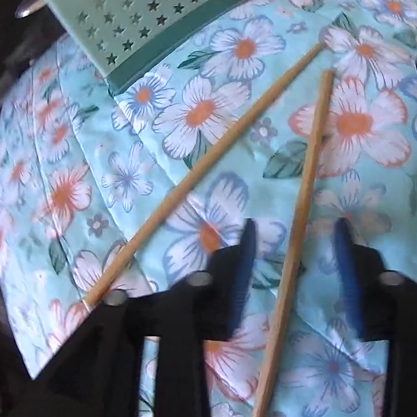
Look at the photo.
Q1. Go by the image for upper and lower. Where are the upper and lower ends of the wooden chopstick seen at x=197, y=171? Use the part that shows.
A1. x=323, y=45 and x=87, y=306

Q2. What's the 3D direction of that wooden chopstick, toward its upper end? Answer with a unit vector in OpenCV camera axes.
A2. [0.66, -0.75, 0.00]

